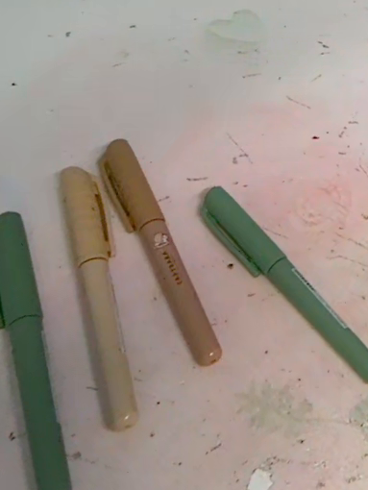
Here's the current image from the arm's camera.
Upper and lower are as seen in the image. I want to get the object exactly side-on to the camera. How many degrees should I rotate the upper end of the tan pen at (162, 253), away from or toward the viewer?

Turn it toward the viewer by 33 degrees

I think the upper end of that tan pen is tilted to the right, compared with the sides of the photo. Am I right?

No

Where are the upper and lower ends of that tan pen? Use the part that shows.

(109, 142) and (213, 362)

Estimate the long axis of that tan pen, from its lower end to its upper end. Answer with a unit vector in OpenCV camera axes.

x=-0.38, y=-0.76, z=0.53

